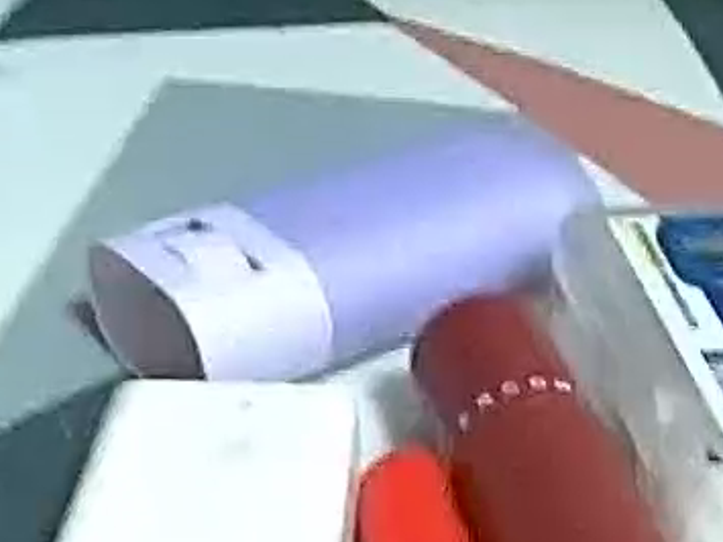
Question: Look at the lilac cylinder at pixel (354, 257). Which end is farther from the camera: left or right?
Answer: The right end

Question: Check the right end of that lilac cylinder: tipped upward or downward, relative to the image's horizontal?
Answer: Upward

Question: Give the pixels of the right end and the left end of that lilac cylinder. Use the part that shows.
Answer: (604, 166) and (104, 350)

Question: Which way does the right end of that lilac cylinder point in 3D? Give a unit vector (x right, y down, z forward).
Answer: (0.80, -0.30, 0.51)

